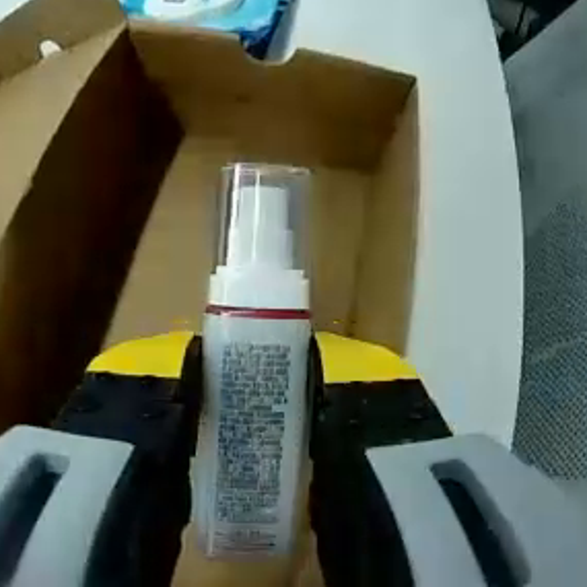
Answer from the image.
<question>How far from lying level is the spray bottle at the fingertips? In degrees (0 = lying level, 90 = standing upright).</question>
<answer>14 degrees.</answer>
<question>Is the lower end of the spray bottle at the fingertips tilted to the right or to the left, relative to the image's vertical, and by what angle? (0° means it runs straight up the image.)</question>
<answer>4 degrees left.</answer>
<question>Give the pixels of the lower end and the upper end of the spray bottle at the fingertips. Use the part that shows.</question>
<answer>241,559 and 267,164</answer>
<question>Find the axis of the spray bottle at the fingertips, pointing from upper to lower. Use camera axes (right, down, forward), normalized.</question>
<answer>(-0.04, 1.00, -0.01)</answer>
